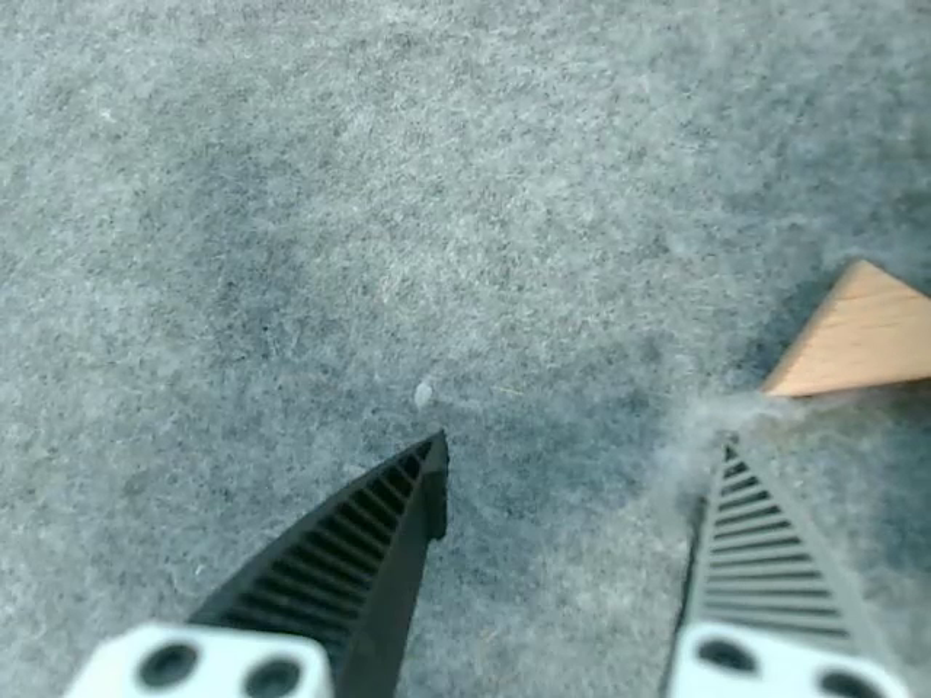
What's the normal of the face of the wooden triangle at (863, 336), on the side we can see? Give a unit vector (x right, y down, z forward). [-0.23, -0.13, -0.96]
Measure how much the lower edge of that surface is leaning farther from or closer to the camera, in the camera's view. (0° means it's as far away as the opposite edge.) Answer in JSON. {"direction": "closer", "degrees": 9}
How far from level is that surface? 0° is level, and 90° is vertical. 4°.
